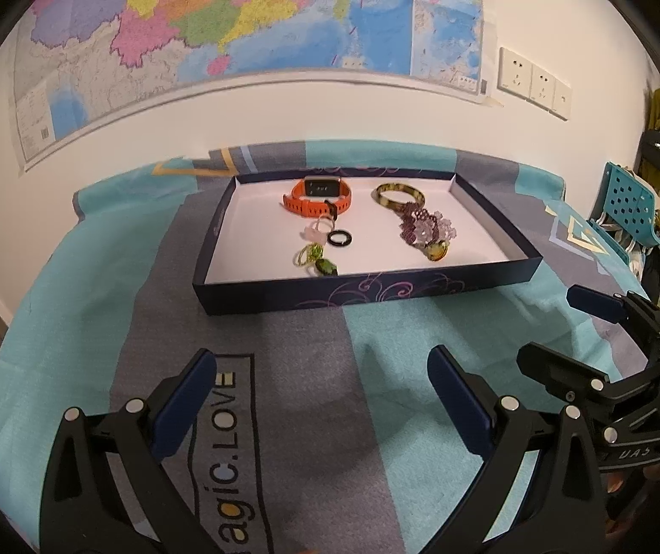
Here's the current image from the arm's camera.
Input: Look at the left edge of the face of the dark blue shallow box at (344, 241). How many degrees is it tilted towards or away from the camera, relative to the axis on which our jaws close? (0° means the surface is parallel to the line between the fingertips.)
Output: 0 degrees.
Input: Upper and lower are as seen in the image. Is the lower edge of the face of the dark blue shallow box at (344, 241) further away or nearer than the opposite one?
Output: Nearer.
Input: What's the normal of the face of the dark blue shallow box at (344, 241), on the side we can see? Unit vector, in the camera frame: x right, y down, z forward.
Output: [0.03, -0.70, -0.71]
